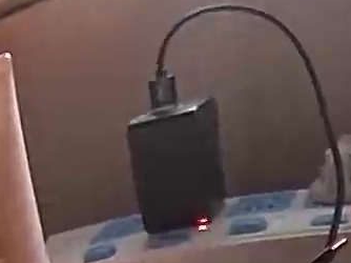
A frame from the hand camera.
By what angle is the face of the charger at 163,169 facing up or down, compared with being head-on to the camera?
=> down by 15°
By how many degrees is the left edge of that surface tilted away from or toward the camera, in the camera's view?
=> away by 6°
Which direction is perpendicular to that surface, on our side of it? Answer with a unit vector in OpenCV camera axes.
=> x=-0.10, y=0.20, z=-0.98
